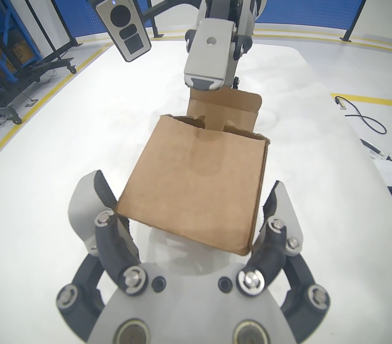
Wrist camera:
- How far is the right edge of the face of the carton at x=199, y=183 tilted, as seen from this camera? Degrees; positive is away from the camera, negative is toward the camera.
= 4
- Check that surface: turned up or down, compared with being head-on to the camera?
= up
